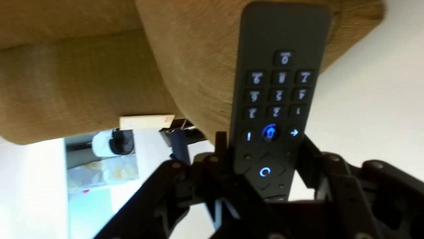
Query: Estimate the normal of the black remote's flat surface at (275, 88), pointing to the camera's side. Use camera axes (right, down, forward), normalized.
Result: x=0.15, y=0.39, z=-0.91
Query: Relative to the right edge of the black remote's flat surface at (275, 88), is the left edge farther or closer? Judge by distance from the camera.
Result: Closer.
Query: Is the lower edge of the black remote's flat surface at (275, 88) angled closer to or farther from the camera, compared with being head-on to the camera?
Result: Farther.
